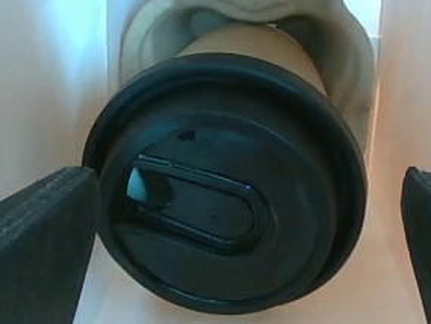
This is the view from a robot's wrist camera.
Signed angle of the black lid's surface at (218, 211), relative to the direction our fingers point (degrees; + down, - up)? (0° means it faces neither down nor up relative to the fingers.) -31
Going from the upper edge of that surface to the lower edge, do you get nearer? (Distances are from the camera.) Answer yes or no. No.
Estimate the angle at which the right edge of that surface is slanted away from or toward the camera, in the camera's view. 6 degrees toward.
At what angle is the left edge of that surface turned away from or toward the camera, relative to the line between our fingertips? 3 degrees away.
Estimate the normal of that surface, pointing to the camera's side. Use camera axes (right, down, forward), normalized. x=-0.10, y=0.45, z=-0.89
